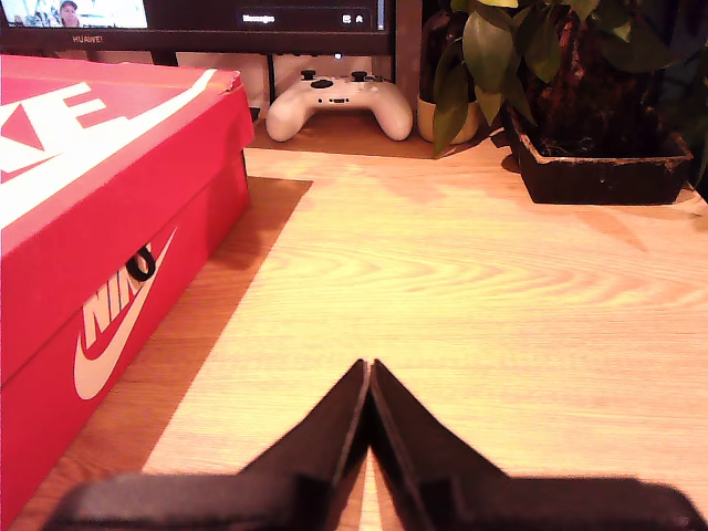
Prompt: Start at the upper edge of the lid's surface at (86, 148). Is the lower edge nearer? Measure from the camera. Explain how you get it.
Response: Normal (right, down, forward): x=-0.01, y=-0.80, z=-0.60
Result: yes

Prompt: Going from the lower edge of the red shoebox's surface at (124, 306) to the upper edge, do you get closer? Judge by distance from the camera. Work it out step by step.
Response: Normal (right, down, forward): x=0.97, y=0.20, z=-0.11
Result: yes

